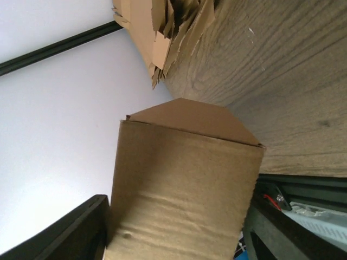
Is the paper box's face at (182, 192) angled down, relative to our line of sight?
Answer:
yes
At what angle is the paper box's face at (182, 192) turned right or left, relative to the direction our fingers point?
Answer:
left by 5°
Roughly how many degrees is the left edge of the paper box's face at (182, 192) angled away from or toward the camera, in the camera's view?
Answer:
away by 3°
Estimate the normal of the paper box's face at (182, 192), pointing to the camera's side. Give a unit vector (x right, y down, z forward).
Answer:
x=-0.09, y=0.20, z=-0.98
